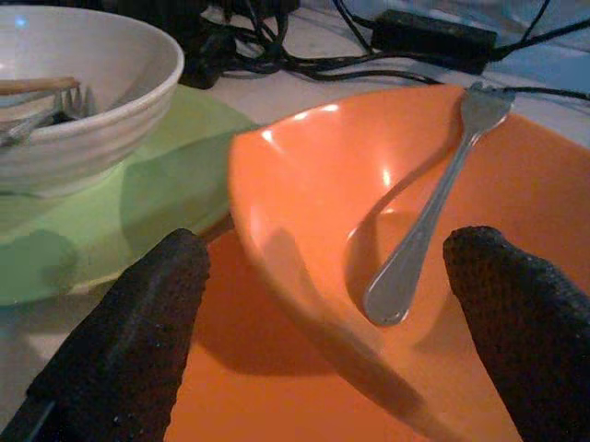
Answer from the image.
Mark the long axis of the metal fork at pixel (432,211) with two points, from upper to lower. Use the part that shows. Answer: (494,86) and (375,324)
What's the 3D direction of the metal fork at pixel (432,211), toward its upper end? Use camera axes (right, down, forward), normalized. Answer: x=0.52, y=-0.77, z=0.36
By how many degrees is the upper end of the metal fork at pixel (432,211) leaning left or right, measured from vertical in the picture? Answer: 27° right
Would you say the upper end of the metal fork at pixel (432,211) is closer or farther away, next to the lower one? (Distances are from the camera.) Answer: Farther away
